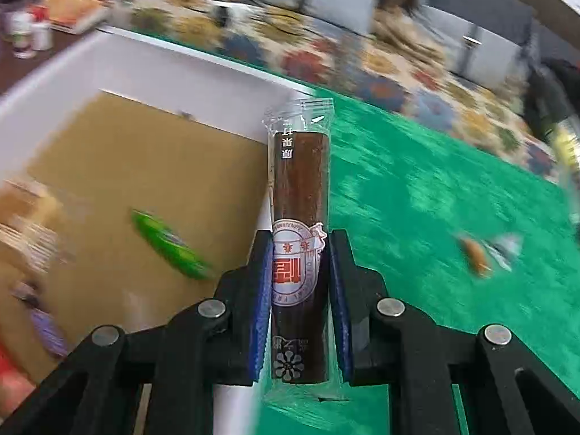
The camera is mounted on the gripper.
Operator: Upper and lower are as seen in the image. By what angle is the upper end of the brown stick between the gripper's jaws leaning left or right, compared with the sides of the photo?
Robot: 0 degrees
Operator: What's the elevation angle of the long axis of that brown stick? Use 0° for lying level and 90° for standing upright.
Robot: 33 degrees
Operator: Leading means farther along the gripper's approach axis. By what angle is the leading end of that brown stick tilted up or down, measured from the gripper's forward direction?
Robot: Up by 60 degrees
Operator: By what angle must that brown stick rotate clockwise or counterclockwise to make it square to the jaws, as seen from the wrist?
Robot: 0 degrees
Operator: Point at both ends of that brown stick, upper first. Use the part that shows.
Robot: [299, 98] and [298, 384]
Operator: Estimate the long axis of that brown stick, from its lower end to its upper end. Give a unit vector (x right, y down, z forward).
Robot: (0.01, -1.00, 0.06)
